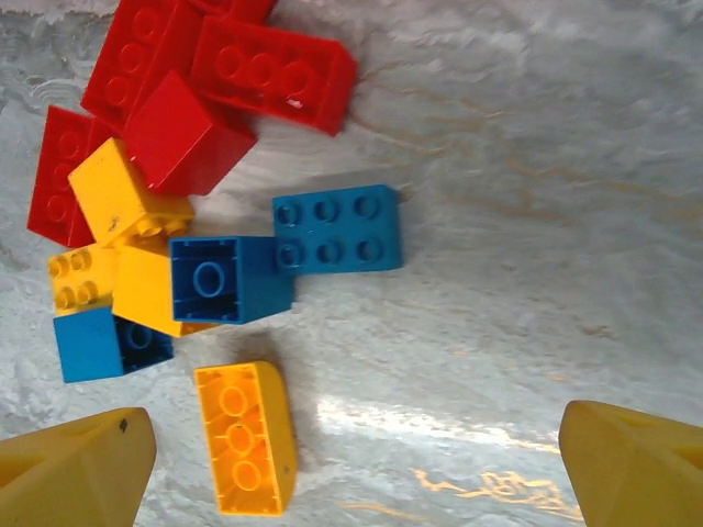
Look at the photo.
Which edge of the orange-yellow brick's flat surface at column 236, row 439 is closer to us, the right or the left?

The right edge.

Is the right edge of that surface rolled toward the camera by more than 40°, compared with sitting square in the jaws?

No.

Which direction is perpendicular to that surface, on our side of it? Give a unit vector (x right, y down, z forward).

[-0.30, 0.03, -0.95]

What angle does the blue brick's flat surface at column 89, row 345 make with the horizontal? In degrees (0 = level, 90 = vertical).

1°.

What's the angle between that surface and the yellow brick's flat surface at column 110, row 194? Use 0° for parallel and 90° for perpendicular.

2°.

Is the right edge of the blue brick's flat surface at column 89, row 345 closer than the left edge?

Yes.

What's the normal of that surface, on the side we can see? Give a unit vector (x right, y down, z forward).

[-0.35, 0.04, -0.93]

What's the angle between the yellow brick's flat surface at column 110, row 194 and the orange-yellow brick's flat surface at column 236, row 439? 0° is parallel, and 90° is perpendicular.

3°.

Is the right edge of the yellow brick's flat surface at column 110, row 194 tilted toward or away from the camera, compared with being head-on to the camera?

Toward the camera.

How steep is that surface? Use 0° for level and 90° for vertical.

1°.

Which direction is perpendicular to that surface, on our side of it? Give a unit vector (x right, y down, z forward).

[-0.33, 0.06, -0.94]

